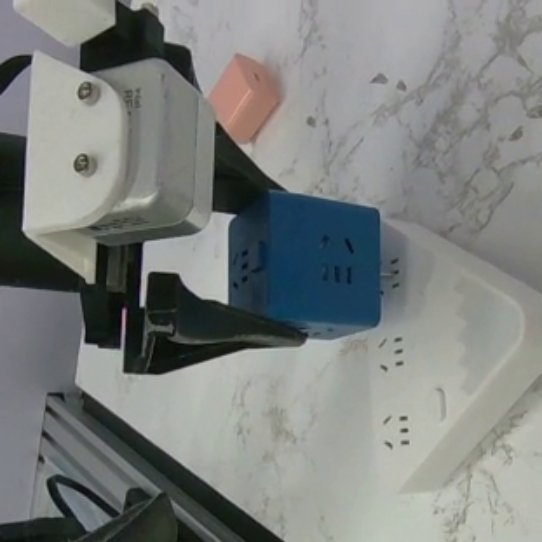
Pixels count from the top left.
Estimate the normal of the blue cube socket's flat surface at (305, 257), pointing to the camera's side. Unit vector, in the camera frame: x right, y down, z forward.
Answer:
(0.36, -0.19, -0.91)
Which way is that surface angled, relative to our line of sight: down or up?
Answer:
Up.
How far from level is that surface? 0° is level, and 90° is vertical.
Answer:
72°.
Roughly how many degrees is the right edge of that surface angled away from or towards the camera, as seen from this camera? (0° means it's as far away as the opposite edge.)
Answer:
Away by 25°.
